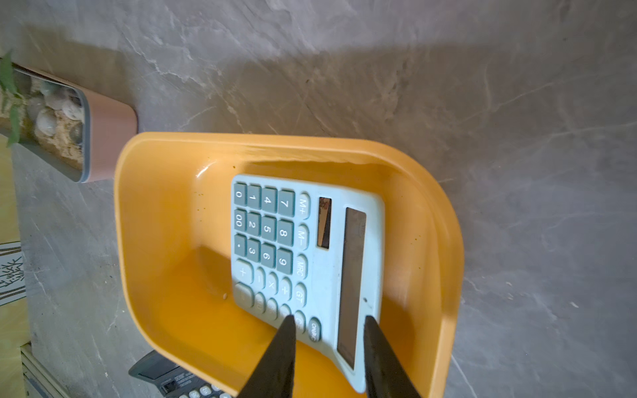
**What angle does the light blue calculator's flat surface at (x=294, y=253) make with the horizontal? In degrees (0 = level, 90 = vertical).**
10 degrees

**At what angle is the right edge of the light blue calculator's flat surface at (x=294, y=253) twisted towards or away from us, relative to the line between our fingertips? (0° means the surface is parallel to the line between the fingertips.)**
towards us by 31 degrees

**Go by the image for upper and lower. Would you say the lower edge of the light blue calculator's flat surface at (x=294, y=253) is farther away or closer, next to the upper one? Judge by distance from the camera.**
farther away

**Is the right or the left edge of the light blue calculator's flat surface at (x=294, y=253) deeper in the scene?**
the left edge

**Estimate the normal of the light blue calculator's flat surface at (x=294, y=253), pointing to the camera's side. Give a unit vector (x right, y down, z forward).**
(-0.54, 0.12, -0.83)

